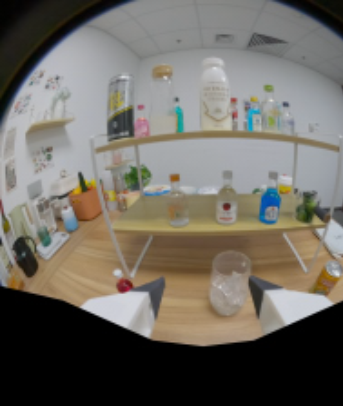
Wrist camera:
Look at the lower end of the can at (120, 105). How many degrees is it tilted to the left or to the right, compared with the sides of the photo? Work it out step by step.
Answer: Ends: lower (121, 138); upper (124, 73)
Result: Left by 3°
